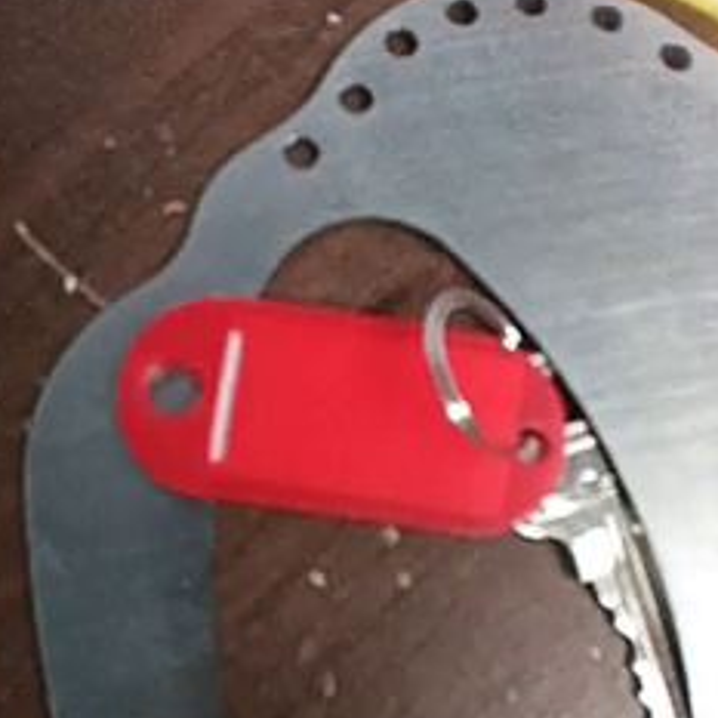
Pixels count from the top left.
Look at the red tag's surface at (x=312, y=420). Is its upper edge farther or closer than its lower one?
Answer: Farther
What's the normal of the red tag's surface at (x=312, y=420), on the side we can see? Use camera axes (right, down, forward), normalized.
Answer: (0.03, -0.25, -0.97)
